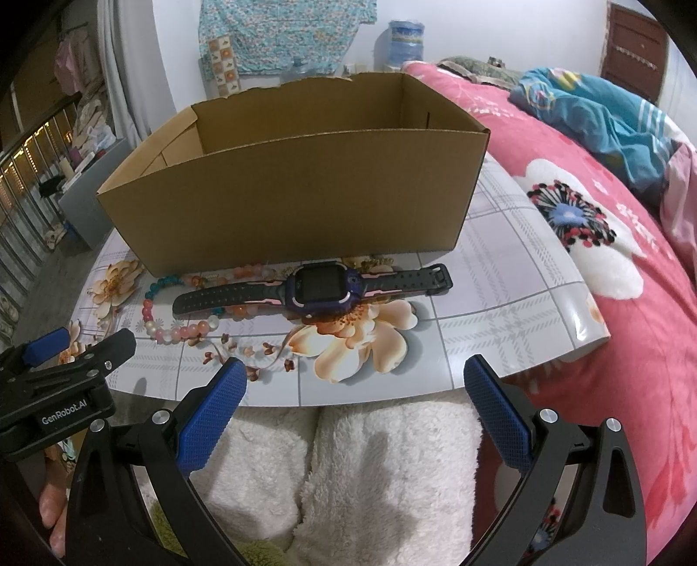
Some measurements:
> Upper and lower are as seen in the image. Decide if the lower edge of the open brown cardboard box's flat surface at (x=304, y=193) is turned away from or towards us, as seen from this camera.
Away from us.
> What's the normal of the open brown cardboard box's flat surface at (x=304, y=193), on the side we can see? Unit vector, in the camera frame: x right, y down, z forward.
x=0.07, y=0.84, z=-0.55
